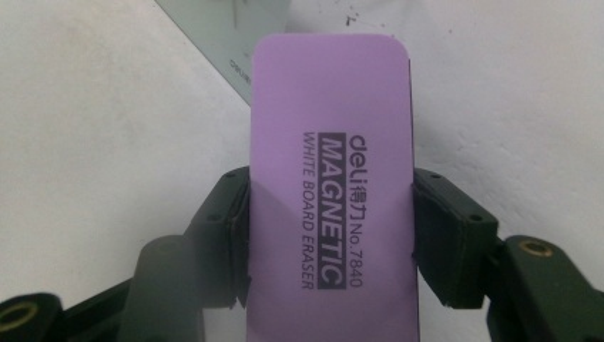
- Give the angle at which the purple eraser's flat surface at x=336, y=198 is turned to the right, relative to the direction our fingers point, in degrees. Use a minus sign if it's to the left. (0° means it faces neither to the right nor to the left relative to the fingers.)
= -3
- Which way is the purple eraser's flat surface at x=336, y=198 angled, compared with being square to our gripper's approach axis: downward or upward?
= up
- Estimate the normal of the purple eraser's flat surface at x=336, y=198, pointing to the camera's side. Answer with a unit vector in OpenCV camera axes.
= [-0.05, -0.06, -1.00]
